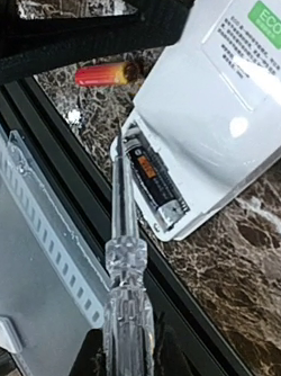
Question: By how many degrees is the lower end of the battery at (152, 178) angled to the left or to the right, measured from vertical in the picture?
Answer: 28 degrees to the right

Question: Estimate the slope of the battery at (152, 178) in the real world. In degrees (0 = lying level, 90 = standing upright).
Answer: 3 degrees

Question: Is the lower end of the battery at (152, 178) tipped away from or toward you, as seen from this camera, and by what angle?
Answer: 13 degrees toward me

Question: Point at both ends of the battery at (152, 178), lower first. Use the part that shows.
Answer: (177, 225) and (127, 132)

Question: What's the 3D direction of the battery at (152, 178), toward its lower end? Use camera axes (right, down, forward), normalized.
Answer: (0.45, 0.87, -0.21)

